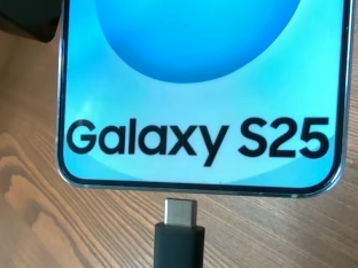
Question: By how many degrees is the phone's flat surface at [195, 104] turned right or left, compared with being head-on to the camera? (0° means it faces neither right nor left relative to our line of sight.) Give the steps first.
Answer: Normal (right, down, forward): (-0.24, -0.13, -0.96)
Result: Left by 12 degrees

